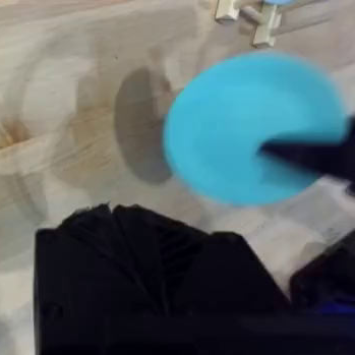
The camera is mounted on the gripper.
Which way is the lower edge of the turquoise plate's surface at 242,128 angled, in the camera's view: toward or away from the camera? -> away
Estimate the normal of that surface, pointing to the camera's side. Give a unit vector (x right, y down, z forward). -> (0.02, 0.31, -0.95)
